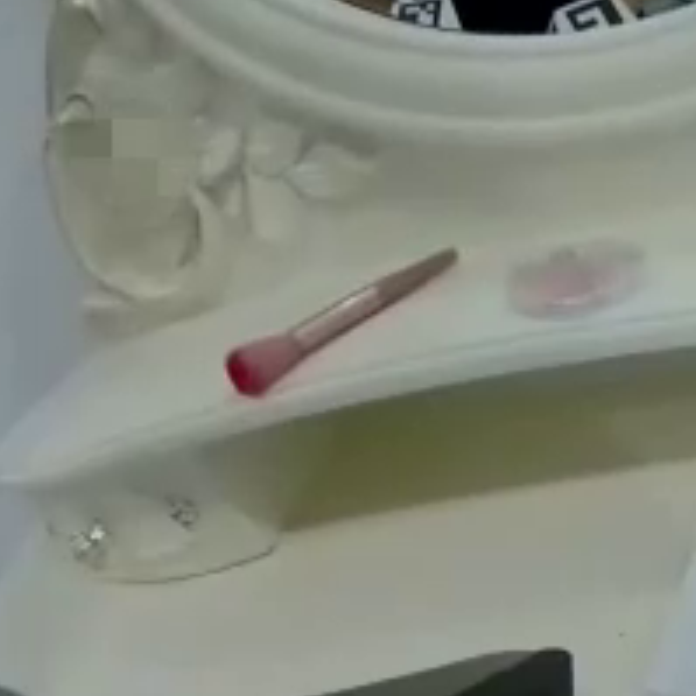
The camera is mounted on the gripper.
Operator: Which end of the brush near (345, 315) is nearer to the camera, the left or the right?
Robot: Left.
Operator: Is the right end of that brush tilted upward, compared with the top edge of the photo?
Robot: Yes.
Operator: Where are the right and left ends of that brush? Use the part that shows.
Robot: (456, 254) and (232, 386)
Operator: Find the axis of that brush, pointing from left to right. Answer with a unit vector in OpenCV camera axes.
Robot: [0.75, -0.48, 0.45]
